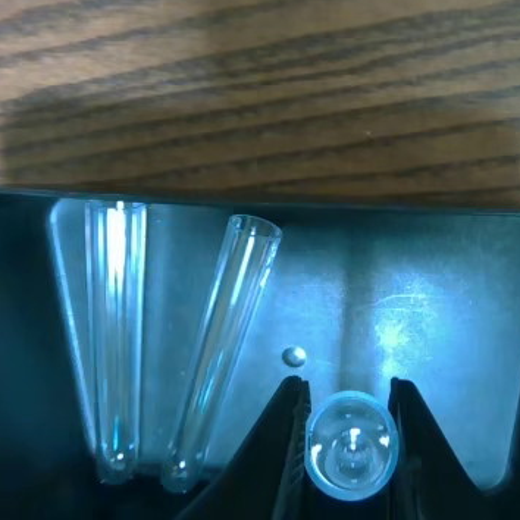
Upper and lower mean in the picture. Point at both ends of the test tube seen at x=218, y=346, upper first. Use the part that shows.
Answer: x=255, y=217 and x=176, y=492
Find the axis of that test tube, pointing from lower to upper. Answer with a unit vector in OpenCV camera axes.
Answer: [0.27, -0.89, -0.37]
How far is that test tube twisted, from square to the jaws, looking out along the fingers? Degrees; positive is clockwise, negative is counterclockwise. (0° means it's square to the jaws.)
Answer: 18
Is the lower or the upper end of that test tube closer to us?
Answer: the upper end
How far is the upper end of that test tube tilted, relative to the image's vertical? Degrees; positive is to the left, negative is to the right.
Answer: -16
